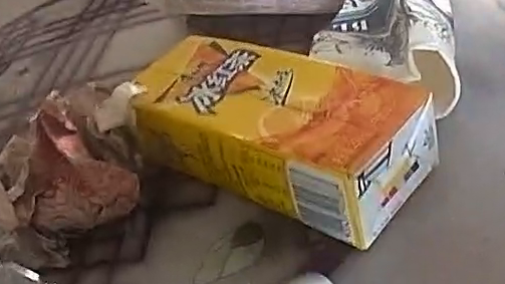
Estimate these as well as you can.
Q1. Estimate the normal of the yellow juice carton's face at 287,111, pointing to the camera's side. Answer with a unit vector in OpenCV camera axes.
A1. (-0.26, -0.75, -0.61)

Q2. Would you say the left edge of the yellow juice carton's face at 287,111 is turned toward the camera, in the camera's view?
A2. No.

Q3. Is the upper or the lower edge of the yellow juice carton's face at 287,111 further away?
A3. The upper edge.

